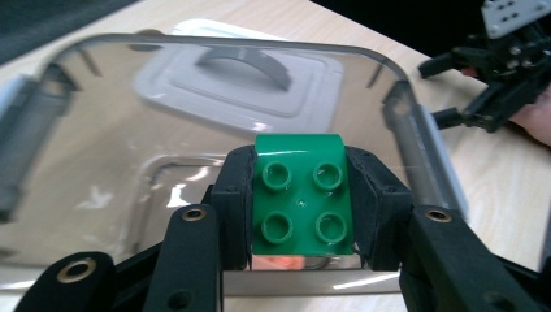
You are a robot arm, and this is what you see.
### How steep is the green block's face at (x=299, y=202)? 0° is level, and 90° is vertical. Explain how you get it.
Normal (right, down, forward): x=-0.04, y=-0.30, z=-0.95
Up: x=0.08, y=-0.51, z=-0.86
Result: 15°

